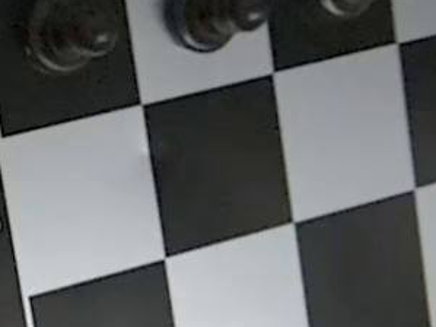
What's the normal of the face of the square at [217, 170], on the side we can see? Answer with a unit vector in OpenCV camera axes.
[0.49, 0.11, -0.87]
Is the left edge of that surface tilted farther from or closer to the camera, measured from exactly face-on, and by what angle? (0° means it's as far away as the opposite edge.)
closer by 29°
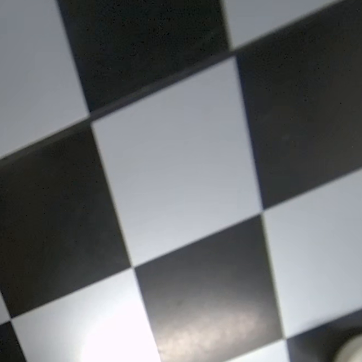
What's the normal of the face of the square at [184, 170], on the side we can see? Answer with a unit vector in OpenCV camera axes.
[0.44, -0.01, -0.90]
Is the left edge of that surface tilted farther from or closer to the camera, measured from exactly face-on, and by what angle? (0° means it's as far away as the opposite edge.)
closer by 26°
